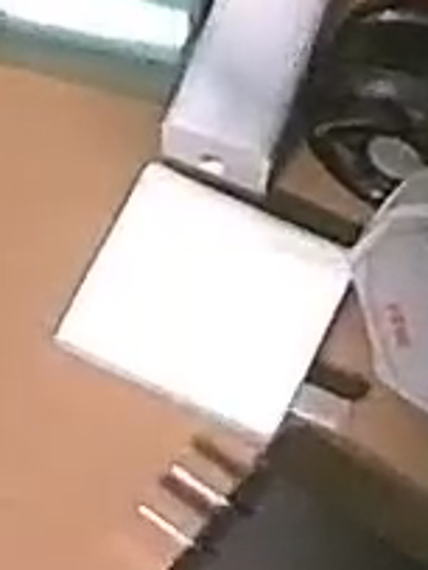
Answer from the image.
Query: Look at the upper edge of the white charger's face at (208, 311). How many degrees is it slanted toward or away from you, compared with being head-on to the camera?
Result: away by 7°
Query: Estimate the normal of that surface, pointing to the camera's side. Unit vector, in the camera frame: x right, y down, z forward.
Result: x=0.03, y=-0.13, z=-0.99
